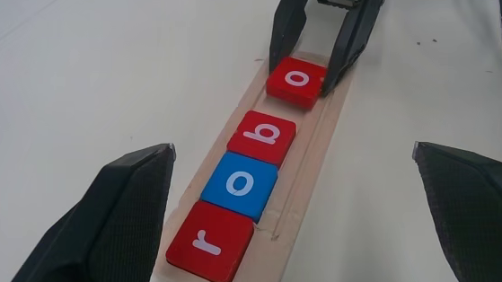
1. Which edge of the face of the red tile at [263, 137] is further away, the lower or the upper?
Upper.
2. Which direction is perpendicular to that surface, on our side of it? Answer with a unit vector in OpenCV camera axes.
x=-0.09, y=-0.63, z=-0.77
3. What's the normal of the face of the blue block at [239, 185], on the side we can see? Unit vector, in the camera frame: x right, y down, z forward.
x=-0.08, y=-0.63, z=-0.77
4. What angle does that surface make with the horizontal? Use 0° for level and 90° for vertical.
1°.
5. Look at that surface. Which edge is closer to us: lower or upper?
Lower.
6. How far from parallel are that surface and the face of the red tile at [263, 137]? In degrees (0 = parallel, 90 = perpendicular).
1°.
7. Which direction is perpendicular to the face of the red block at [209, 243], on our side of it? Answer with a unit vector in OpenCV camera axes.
x=-0.09, y=-0.61, z=-0.79
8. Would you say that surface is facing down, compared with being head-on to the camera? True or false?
False.
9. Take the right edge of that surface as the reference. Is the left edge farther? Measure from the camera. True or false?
True.
